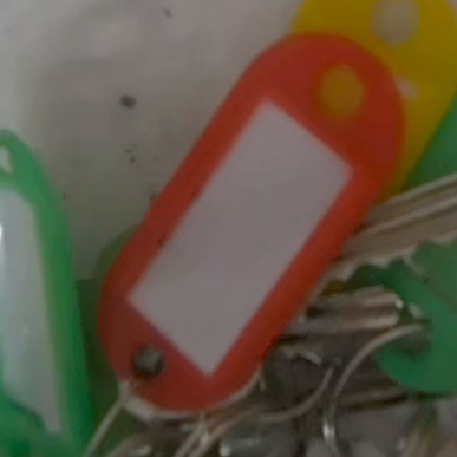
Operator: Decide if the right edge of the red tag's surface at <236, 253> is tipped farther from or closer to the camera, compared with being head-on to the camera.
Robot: Closer to the camera
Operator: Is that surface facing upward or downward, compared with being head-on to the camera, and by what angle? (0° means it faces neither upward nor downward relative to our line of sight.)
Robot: 10° downward
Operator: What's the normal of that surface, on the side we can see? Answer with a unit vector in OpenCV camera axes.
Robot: (-0.25, 0.14, -0.96)
